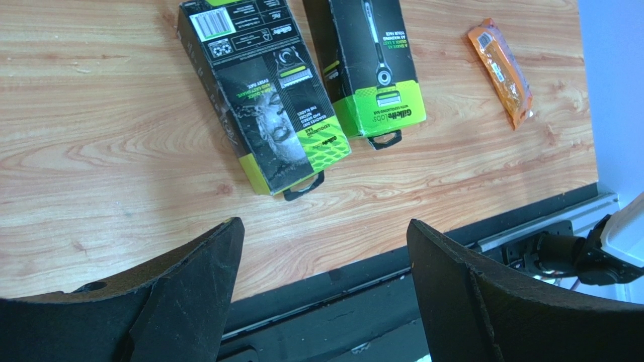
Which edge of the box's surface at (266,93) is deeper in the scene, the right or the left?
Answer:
the right edge
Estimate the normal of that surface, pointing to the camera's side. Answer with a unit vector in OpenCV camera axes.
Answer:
(0.45, -0.01, -0.89)
